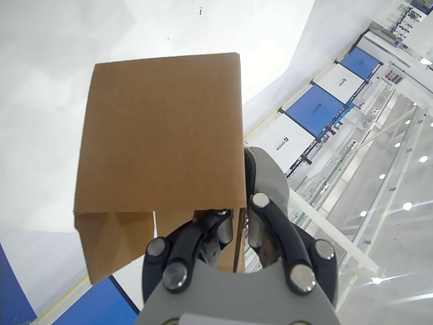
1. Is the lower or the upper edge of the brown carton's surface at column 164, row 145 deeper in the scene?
upper
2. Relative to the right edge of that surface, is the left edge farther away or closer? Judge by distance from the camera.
farther away
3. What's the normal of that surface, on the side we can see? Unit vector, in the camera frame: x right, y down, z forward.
x=-0.14, y=-0.19, z=-0.97
